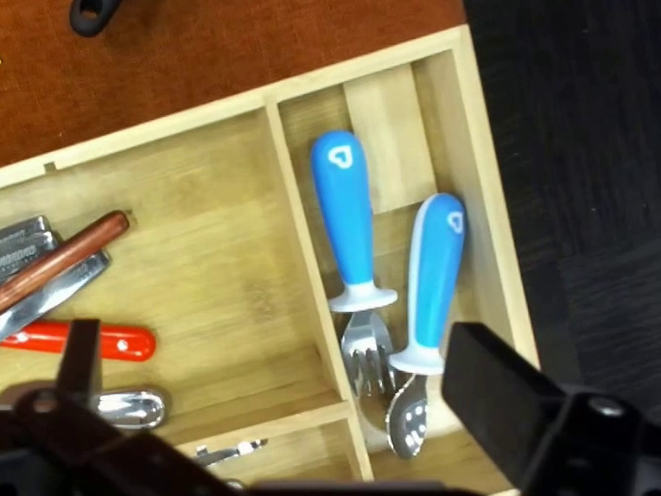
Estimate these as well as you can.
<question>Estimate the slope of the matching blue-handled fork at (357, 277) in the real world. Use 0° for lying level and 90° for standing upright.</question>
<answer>3°.</answer>
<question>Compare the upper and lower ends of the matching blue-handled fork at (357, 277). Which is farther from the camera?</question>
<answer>The lower end.</answer>
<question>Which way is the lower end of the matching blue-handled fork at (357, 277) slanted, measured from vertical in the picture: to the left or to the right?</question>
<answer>To the right.</answer>
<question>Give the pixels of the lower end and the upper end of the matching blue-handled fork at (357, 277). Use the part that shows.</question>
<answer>(379, 429) and (335, 130)</answer>
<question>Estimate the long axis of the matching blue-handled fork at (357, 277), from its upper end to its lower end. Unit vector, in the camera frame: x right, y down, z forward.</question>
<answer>[0.15, 0.96, 0.25]</answer>
